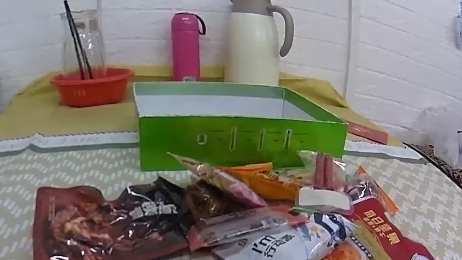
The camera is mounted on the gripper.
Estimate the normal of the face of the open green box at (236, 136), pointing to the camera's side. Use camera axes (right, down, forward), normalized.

x=0.27, y=0.32, z=-0.91

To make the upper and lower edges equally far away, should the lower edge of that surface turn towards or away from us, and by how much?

Turn it 20° towards us

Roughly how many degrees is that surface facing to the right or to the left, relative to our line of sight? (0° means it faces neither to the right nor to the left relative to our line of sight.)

18° to the right

